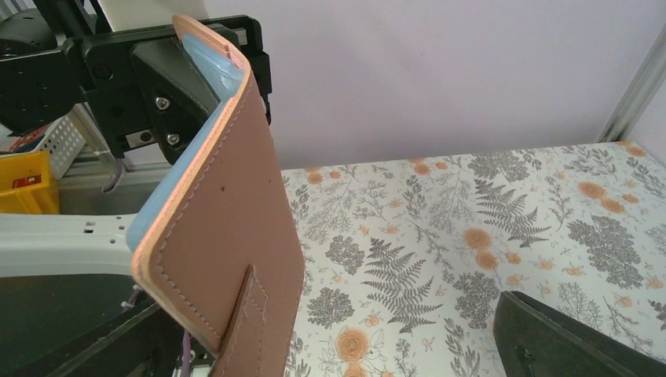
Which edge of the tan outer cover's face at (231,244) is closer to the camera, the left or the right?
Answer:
The left edge.
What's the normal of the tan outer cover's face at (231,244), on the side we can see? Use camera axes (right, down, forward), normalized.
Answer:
x=0.99, y=0.00, z=-0.13
